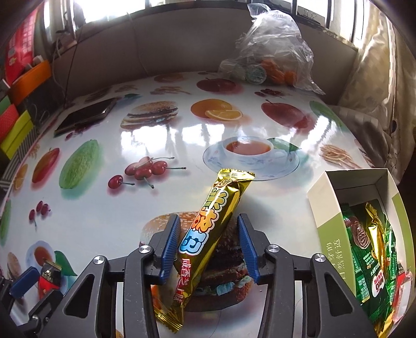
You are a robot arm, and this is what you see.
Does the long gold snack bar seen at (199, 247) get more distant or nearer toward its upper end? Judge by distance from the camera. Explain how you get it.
Ends: upper (235, 165); lower (159, 325)
Axis, lower to upper (right, down, forward): [0.40, -0.71, 0.58]
Result: more distant
